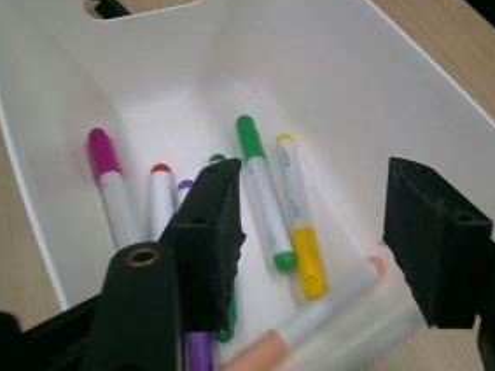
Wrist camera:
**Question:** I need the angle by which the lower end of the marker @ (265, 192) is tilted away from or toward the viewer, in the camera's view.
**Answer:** Toward by 28°

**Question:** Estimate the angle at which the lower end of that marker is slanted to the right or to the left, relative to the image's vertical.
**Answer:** Right by 16°

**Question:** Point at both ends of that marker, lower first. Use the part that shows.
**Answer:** (288, 270) and (243, 115)

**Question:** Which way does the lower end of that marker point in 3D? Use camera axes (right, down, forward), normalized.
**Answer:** (0.23, 0.85, -0.47)

